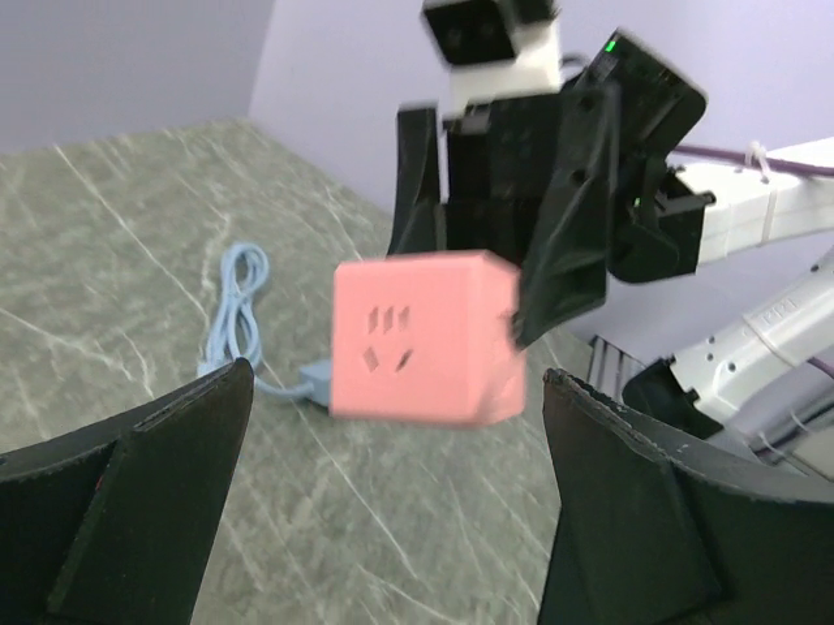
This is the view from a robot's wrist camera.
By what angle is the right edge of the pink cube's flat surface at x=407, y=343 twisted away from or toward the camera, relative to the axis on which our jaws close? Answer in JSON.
{"direction": "toward", "degrees": 26}
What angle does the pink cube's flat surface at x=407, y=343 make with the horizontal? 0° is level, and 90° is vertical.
70 degrees
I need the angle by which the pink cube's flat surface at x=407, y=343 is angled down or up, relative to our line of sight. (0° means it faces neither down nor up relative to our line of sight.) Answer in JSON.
{"direction": "none", "degrees": 0}
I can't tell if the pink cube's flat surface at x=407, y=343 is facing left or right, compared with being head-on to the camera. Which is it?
left
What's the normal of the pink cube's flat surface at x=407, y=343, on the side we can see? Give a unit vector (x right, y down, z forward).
[-0.44, -0.05, -0.90]
